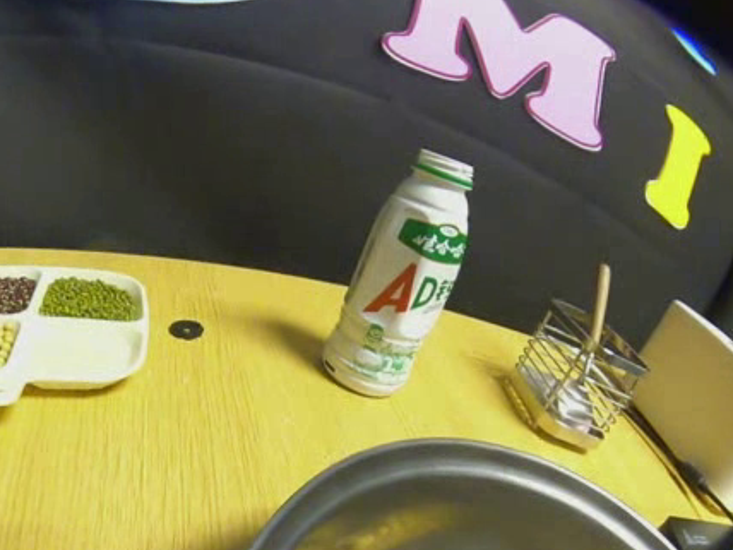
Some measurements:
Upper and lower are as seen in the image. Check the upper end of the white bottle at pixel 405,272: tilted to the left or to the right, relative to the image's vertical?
right
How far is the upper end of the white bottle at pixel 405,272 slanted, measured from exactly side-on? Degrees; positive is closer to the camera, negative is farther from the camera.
9
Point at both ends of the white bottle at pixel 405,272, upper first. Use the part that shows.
447,156 and 353,390
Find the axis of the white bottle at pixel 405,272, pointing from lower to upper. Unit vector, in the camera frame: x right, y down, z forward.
x=0.34, y=-0.92, z=-0.19
